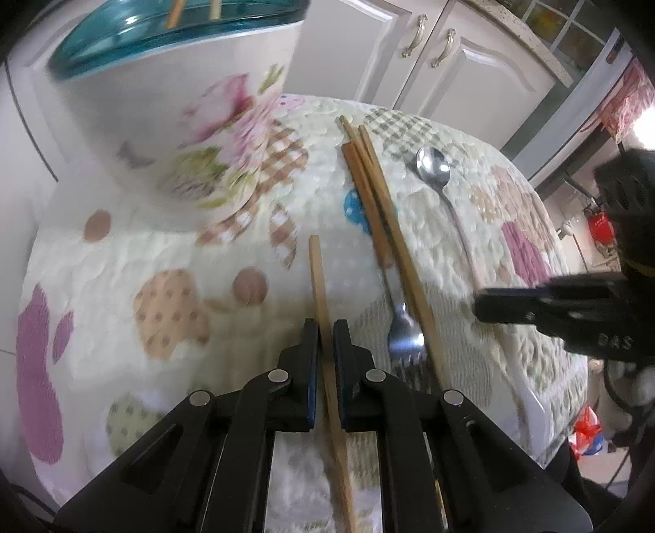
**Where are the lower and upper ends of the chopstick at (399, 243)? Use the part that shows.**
(439, 377) and (344, 114)

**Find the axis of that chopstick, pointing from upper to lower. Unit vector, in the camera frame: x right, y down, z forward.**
(0.22, 0.91, -0.35)

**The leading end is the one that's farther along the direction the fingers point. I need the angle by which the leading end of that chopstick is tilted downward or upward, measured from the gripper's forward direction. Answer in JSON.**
{"direction": "up", "degrees": 54}

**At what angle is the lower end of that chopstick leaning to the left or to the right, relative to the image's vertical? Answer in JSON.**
{"direction": "right", "degrees": 20}

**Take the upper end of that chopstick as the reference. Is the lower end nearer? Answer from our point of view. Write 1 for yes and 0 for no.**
1

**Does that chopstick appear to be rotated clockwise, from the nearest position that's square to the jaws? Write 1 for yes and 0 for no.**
0

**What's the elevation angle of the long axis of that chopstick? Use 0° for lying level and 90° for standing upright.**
1°

